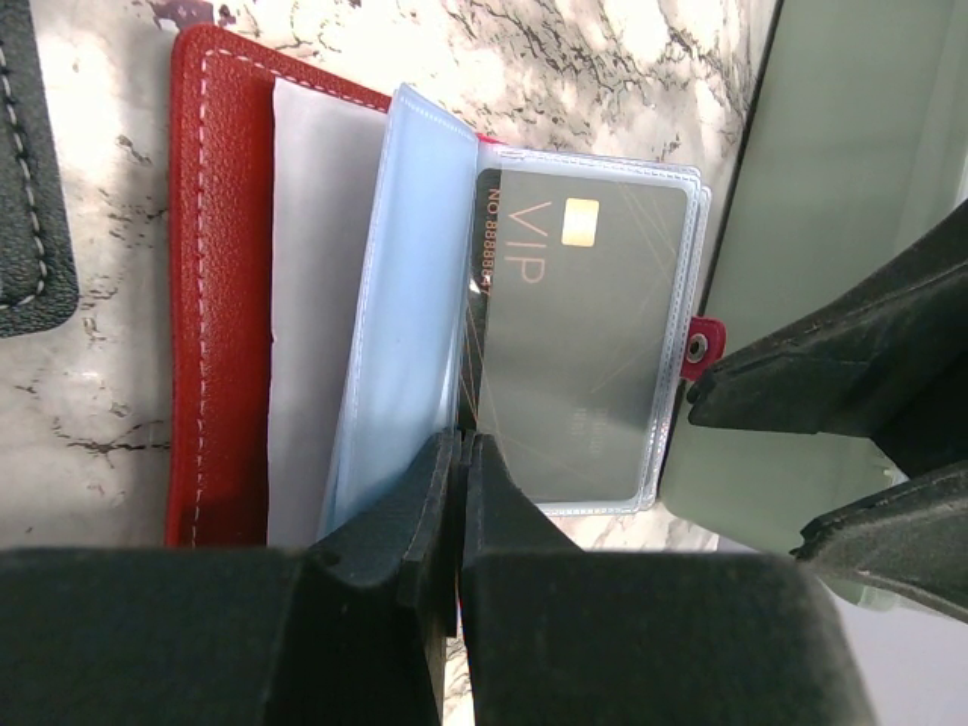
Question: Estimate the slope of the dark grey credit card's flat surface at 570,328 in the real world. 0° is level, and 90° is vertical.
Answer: 41°.

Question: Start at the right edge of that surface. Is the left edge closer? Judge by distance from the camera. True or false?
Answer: True.

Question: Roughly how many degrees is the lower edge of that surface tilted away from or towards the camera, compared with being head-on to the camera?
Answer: 11° away.

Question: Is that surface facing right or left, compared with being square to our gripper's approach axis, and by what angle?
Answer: 18° right.

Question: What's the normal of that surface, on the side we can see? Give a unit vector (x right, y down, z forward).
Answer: x=0.25, y=0.23, z=-0.94

